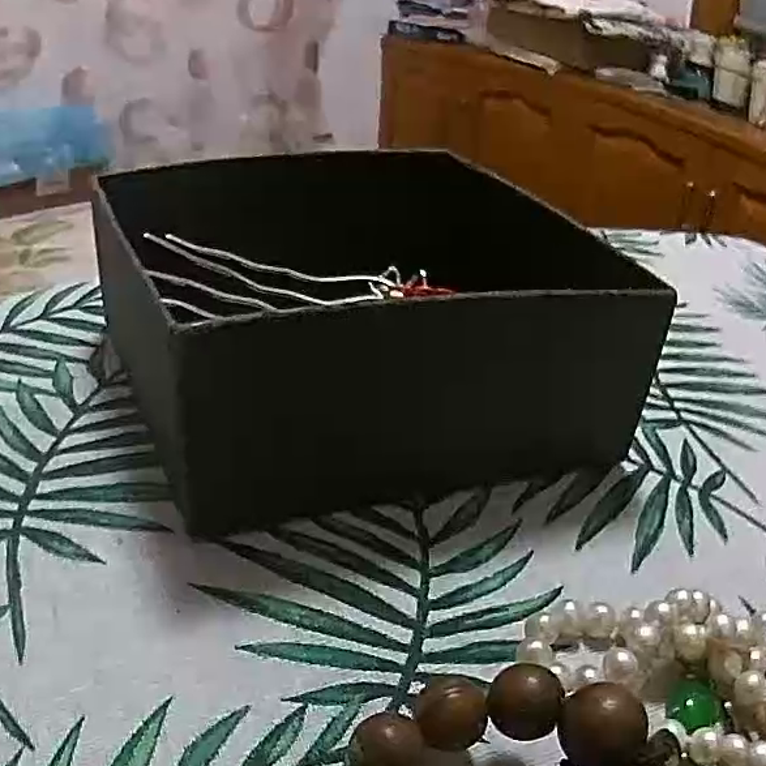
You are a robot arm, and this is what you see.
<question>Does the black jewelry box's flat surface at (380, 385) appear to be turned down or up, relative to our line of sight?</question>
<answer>Down</answer>
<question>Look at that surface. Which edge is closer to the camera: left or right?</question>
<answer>Left</answer>
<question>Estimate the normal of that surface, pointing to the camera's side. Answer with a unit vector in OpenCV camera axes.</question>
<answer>(0.40, 0.50, -0.76)</answer>
